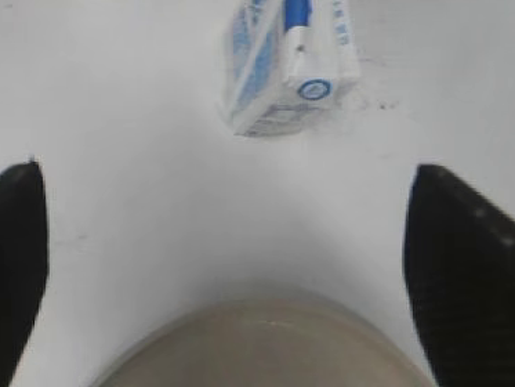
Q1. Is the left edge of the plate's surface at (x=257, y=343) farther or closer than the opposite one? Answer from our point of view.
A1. Closer

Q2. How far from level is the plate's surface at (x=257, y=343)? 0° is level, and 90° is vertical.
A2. 4 degrees

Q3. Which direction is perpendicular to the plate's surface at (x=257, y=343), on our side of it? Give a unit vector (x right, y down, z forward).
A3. x=0.23, y=-0.19, z=-0.96

